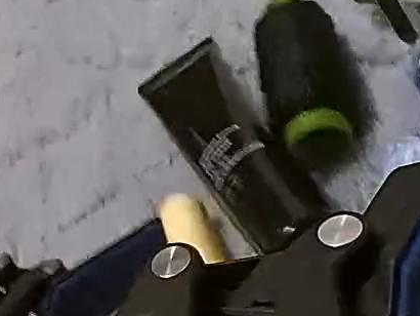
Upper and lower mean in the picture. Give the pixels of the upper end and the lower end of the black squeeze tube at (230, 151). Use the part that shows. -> (171, 61) and (296, 237)
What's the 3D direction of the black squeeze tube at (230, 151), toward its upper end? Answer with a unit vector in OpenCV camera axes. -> x=-0.57, y=-0.77, z=0.28
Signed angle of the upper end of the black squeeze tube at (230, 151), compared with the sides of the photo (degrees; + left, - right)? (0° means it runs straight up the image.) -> 35
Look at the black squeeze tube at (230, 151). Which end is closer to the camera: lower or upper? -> lower
